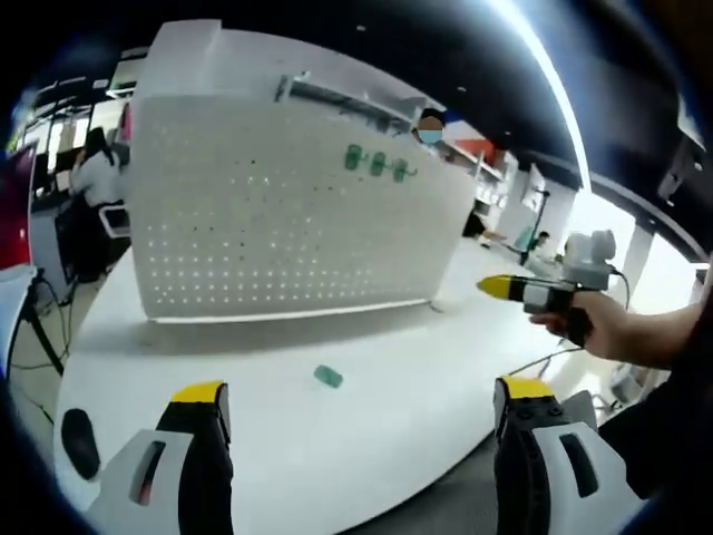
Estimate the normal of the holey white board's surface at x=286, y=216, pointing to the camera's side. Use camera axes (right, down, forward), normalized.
x=0.47, y=0.47, z=-0.75
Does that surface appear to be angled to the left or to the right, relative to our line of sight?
right
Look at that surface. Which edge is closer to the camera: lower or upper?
upper
